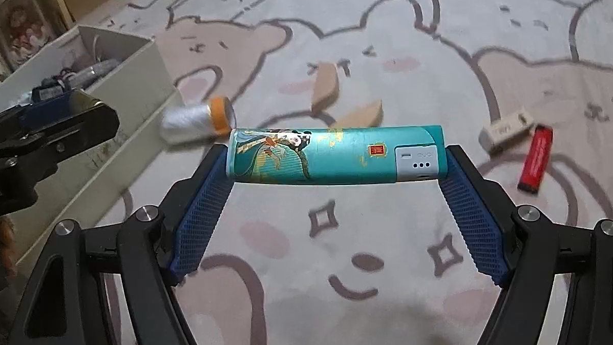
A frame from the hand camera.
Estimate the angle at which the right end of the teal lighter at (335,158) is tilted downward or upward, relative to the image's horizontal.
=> 1° upward
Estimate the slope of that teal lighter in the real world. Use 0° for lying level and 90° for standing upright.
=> 8°
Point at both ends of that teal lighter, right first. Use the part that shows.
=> (448,152) and (223,155)
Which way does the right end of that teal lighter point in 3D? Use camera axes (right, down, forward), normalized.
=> (0.99, 0.00, -0.11)
